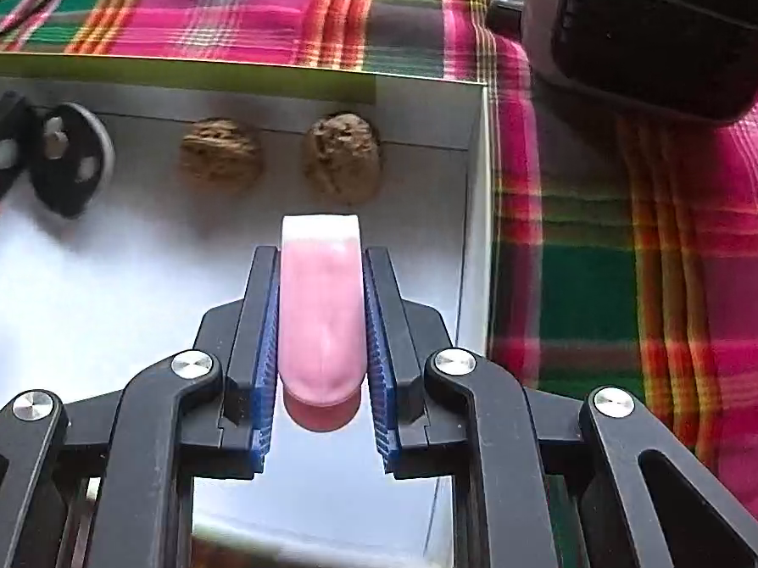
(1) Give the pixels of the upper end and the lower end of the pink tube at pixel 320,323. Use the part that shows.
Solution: 322,215 and 316,431
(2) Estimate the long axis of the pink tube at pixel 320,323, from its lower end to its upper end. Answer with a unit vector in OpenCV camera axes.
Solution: (-0.03, -0.94, 0.34)
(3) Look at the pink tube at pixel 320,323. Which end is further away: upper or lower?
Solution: Upper
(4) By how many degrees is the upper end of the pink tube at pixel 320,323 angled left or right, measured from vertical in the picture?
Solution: 2 degrees right
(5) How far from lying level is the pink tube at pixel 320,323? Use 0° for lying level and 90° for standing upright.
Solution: 4 degrees
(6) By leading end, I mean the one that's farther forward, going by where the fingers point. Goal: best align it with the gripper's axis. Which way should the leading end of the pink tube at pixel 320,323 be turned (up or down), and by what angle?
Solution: Turn it 38 degrees down
